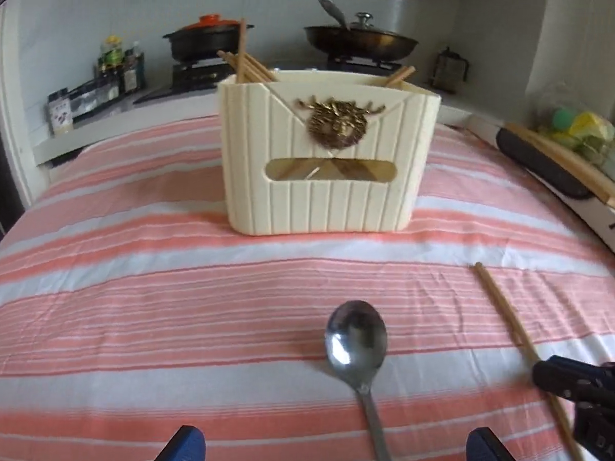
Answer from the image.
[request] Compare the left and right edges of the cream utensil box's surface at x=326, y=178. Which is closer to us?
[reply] The left edge
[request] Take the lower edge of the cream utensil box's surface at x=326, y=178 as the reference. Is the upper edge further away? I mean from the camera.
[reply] No
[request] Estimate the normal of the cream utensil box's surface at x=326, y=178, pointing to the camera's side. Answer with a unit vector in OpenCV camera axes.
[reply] (0.09, 0.55, -0.83)
